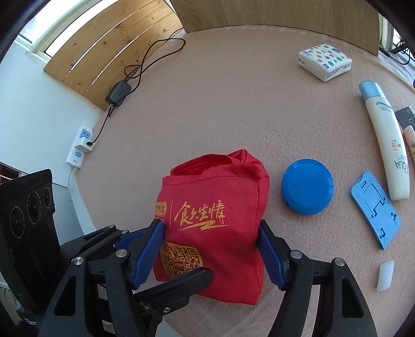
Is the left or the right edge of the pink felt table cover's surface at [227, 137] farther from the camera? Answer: Left.
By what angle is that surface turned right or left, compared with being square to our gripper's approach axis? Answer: Left by 28°.
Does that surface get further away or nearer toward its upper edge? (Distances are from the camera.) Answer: Further away.
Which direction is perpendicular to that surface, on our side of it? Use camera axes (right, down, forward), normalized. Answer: x=-0.41, y=-0.34, z=-0.85
